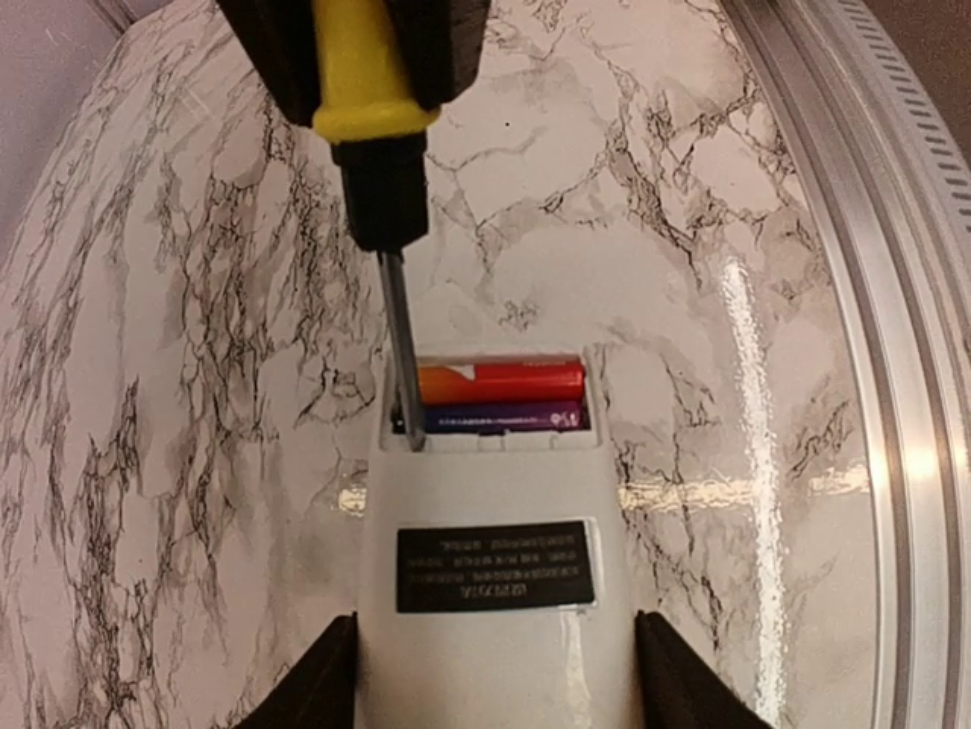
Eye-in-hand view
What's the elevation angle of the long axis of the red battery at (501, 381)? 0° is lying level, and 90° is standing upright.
13°
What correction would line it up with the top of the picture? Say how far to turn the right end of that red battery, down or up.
Turn it down by 3°
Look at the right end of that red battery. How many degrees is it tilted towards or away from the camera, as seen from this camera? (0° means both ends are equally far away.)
Away by 3°
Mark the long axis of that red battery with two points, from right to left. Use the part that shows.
(583, 377) and (419, 385)
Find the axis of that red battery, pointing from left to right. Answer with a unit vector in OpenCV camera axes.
[1.00, -0.05, 0.03]
